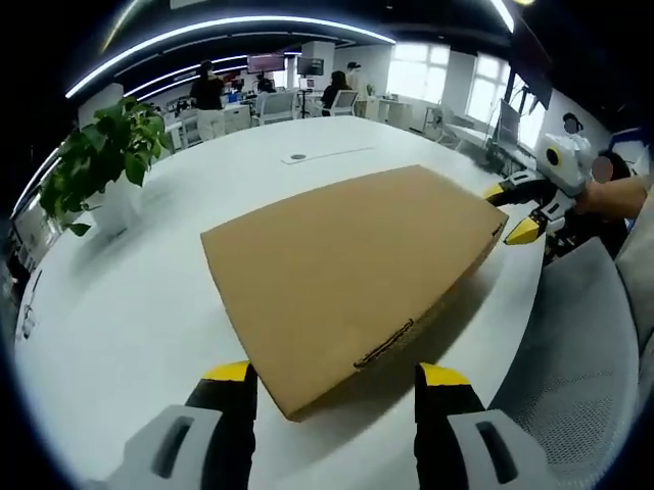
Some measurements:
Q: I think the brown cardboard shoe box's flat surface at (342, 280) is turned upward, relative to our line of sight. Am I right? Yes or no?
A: yes
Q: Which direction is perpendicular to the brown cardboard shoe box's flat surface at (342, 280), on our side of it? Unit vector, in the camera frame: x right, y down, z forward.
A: [0.01, -0.74, -0.67]
